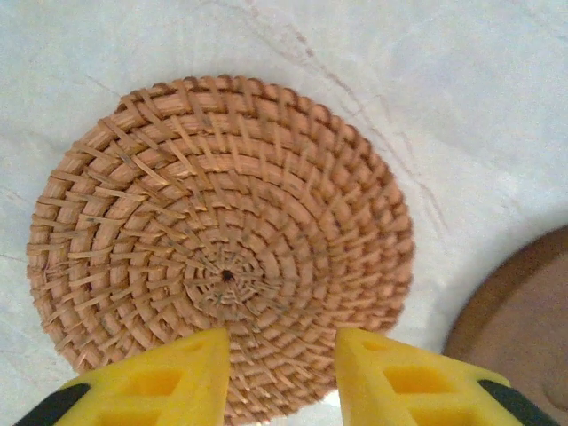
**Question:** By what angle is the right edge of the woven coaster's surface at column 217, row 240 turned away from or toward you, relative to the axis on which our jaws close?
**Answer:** Away from me by 6°

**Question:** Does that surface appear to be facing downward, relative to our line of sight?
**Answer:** Yes

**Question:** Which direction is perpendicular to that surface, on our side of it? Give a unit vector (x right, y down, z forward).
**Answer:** [0.12, 0.30, -0.95]

